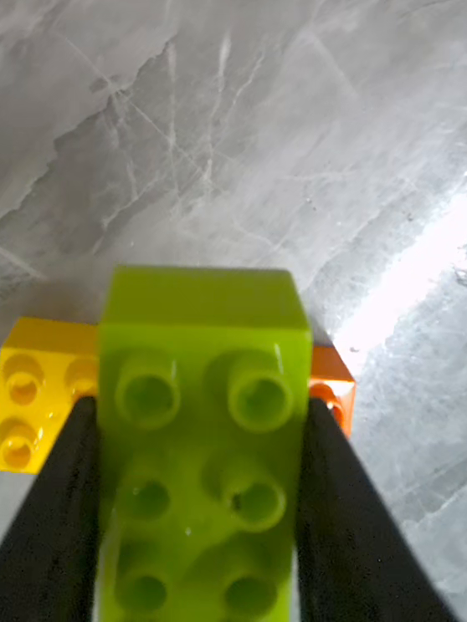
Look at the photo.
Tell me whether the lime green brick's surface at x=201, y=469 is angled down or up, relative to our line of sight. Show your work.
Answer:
Normal (right, down, forward): [0.04, 0.36, -0.93]
Result: Down.
